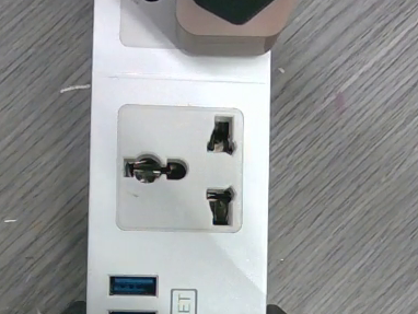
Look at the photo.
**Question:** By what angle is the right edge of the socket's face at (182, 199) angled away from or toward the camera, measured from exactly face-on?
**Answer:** 3 degrees away from the camera

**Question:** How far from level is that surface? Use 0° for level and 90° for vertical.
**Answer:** 1 degree

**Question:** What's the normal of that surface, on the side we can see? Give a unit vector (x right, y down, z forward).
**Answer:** [0.11, -0.20, -0.97]

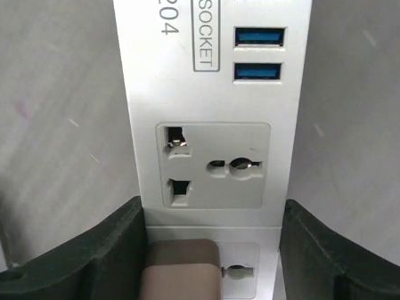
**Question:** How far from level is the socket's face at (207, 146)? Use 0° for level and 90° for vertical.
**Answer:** 3 degrees

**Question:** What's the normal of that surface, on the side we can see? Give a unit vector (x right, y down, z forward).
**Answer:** [-0.01, 0.54, -0.84]

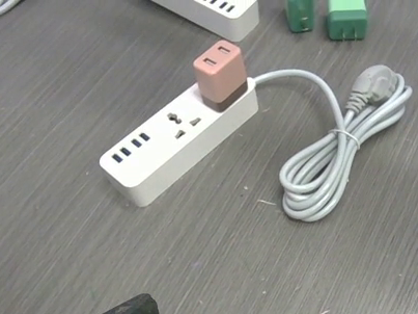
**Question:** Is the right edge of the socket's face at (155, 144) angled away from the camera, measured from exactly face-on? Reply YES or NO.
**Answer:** NO

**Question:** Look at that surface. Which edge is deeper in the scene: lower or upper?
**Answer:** the upper edge

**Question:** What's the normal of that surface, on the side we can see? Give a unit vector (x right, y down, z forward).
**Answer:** [-0.18, -0.62, -0.77]

